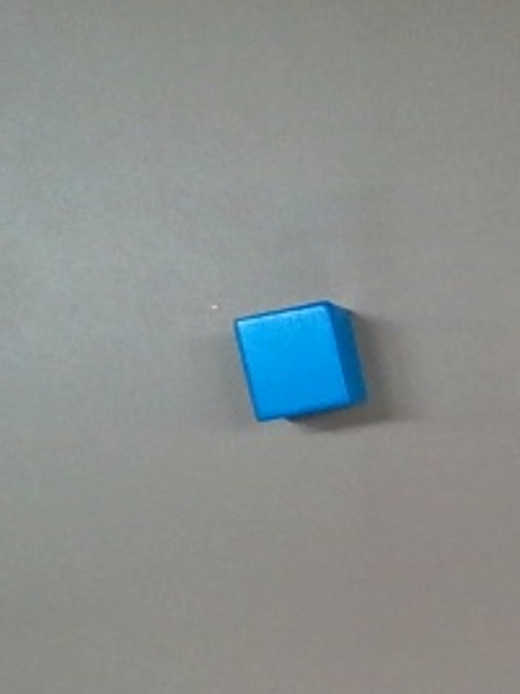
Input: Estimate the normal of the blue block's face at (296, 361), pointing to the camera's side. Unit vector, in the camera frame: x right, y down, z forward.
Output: [-0.24, -0.06, -0.97]
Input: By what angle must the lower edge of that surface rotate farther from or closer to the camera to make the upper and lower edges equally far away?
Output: turn it 3 deg farther from the camera
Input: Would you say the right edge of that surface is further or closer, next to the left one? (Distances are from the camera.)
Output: closer
